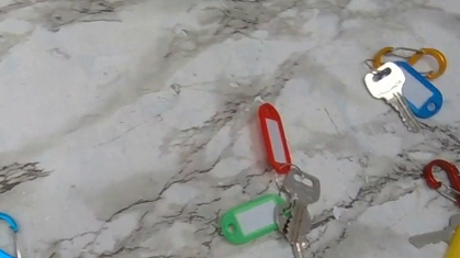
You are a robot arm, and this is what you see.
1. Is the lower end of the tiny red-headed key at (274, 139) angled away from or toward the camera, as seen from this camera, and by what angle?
toward the camera by 17 degrees
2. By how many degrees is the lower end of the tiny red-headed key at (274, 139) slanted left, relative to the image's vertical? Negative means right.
-14
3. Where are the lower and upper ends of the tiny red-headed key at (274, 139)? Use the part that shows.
(283, 174) and (265, 103)
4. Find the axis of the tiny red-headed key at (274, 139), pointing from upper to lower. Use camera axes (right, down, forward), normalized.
x=0.24, y=0.91, z=-0.34
